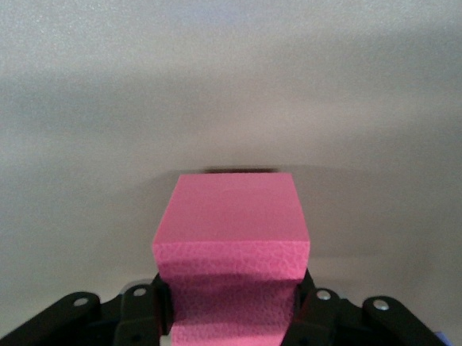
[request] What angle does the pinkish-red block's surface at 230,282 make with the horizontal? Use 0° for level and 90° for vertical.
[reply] 2 degrees.
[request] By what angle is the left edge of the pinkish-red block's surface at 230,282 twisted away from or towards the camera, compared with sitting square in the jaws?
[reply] 2 degrees towards.
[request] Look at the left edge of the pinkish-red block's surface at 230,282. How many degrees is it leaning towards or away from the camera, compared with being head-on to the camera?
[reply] 3 degrees away.
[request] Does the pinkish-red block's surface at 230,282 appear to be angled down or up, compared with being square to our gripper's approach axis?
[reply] Down.
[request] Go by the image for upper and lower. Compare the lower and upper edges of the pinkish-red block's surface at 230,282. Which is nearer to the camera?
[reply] Upper.
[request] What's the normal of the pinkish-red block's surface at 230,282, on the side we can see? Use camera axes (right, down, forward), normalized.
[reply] (-0.04, 0.45, -0.89)
